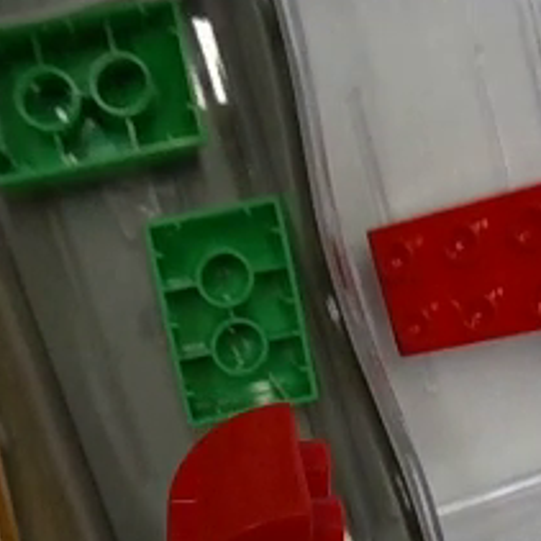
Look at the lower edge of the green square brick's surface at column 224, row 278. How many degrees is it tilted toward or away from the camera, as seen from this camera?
5° away from the camera
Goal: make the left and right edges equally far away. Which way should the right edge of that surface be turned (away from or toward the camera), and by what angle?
turn it 2° toward the camera
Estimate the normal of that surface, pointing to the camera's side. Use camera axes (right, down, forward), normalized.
(0.09, 0.09, -0.99)
